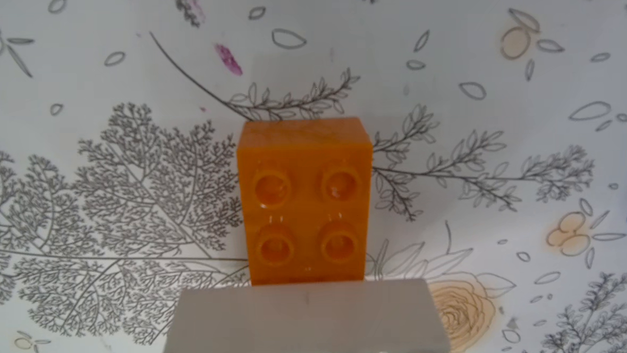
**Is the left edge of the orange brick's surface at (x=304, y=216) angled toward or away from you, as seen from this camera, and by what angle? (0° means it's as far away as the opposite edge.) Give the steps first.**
Normal (right, down, forward): (0.07, 0.39, -0.92)
Result: 3 deg toward

